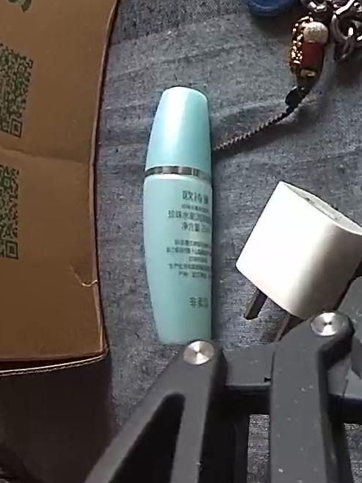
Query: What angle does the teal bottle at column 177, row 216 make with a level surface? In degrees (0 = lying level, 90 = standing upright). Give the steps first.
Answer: Ends: upper column 182, row 86; lower column 189, row 345
Axis, lower to upper (right, down, forward): x=-0.02, y=-0.99, z=0.12
Up: x=-0.69, y=-0.06, z=-0.72
Result: 1°.
